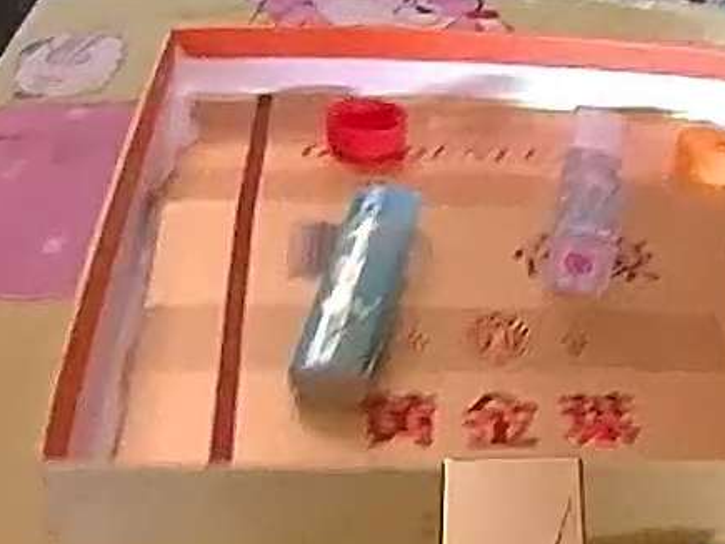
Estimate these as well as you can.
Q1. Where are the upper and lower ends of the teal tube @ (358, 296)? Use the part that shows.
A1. (394, 184) and (324, 408)

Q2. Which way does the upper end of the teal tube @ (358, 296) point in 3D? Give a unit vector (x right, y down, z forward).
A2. [0.21, -0.66, 0.72]

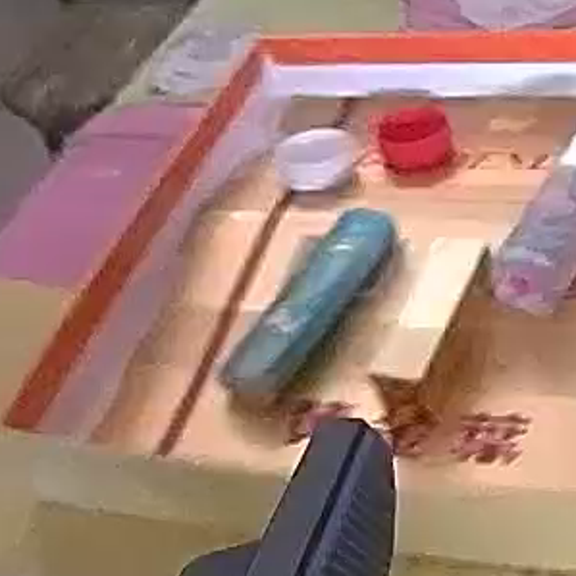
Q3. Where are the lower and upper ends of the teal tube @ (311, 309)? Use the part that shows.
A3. (236, 406) and (387, 213)

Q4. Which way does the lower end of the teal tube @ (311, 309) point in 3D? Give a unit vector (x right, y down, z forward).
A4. [-0.56, 0.68, -0.47]

